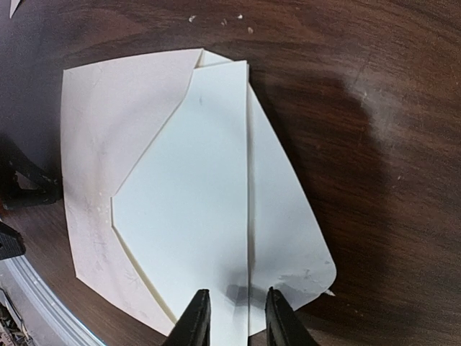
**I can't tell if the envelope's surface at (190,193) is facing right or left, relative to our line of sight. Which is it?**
Left.

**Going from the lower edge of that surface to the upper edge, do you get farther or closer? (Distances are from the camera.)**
Closer.

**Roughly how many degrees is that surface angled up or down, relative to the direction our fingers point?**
Up by 14 degrees.

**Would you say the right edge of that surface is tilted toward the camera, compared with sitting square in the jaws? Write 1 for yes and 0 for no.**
1

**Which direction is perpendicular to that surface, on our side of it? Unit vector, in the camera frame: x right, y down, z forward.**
x=-0.42, y=0.17, z=-0.89

